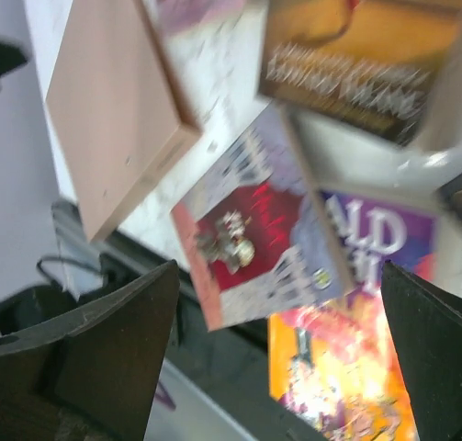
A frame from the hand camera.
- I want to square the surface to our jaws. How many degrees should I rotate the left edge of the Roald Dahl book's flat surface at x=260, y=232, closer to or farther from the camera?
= Turn it closer to the camera by 48°.
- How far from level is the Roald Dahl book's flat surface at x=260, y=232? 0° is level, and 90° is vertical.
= 6°.
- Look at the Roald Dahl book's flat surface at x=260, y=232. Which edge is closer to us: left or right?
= Right.
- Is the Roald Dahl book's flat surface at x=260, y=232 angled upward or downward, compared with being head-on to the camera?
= Down.
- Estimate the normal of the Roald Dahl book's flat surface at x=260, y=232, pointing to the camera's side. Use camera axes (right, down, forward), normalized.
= x=-0.83, y=0.17, z=-0.53
